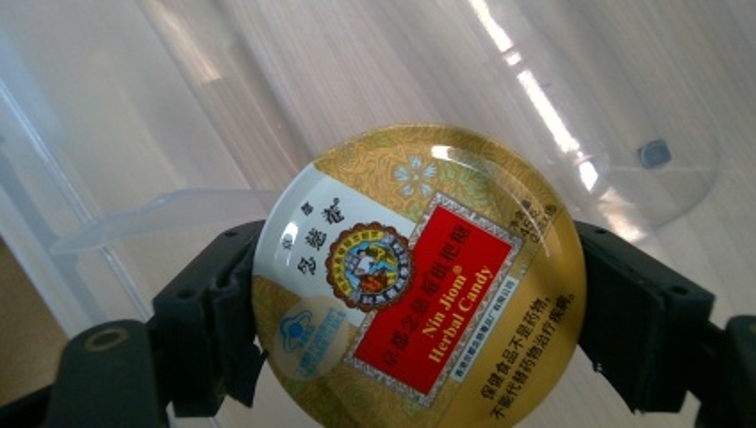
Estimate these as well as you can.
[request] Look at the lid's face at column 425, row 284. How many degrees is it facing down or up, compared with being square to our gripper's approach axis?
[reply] Up by 14 degrees
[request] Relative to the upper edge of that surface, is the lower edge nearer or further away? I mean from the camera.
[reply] Further away
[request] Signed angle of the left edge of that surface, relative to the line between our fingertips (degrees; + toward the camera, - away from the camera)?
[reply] -2
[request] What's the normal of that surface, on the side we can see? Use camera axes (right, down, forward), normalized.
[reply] [-0.02, 0.08, -1.00]
